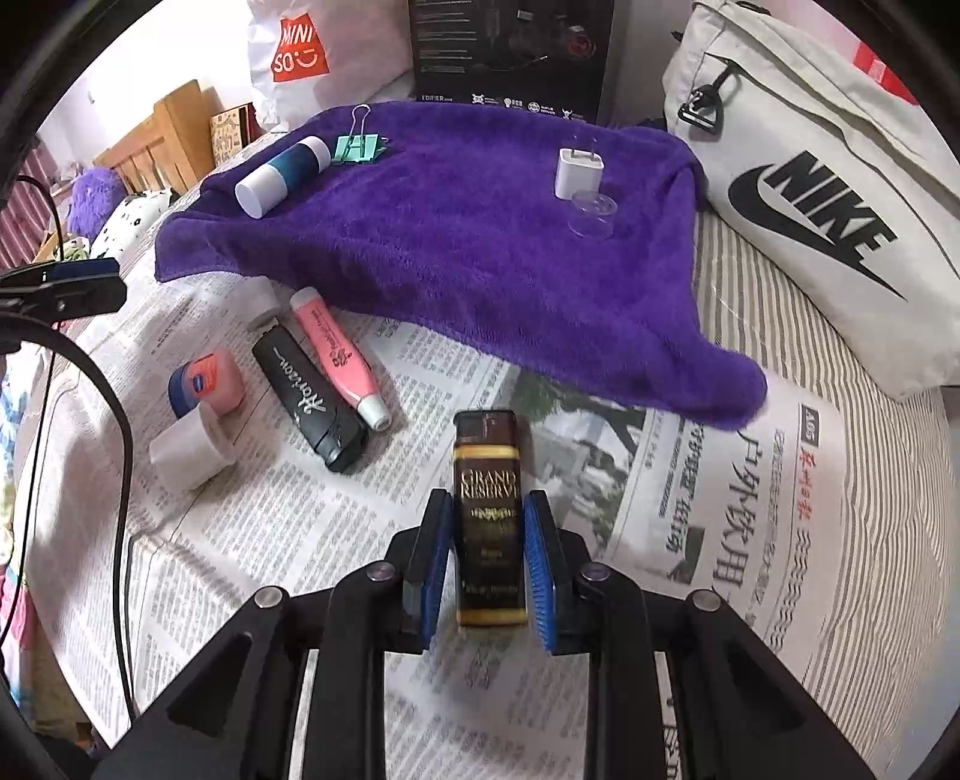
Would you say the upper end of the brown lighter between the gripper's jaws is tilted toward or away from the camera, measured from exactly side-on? Away
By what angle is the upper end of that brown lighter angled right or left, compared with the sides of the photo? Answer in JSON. {"direction": "left", "degrees": 1}
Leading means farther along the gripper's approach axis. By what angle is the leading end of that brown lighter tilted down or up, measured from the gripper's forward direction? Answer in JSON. {"direction": "up", "degrees": 50}
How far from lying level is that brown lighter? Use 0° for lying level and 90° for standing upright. 3°
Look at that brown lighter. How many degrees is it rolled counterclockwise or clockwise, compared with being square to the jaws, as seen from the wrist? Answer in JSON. {"direction": "counterclockwise", "degrees": 2}
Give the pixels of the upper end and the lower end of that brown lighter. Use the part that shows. x=485, y=409 and x=490, y=627
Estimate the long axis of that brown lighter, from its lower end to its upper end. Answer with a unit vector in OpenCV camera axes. (-0.01, -0.88, 0.47)
